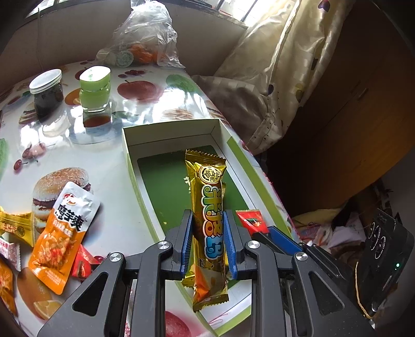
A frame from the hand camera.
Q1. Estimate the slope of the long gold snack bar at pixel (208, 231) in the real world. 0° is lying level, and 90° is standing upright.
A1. 19°

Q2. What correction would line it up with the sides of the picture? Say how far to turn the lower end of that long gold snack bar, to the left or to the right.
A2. turn it 2° left

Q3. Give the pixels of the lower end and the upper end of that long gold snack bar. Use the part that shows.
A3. (210, 311) and (205, 149)

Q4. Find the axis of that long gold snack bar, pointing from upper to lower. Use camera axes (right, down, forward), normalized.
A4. (0.04, 0.97, -0.23)

